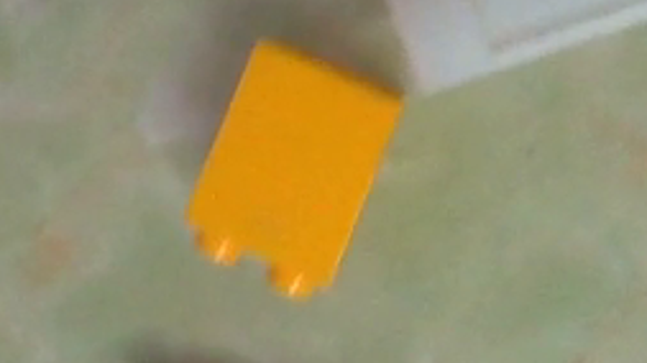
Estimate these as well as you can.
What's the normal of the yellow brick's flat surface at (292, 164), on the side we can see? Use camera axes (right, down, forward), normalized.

[-0.11, 0.11, -0.99]

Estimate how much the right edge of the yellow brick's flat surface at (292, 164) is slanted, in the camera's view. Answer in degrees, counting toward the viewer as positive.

8

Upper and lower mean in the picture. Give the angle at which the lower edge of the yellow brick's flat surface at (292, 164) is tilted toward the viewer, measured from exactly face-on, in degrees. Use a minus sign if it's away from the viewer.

-5

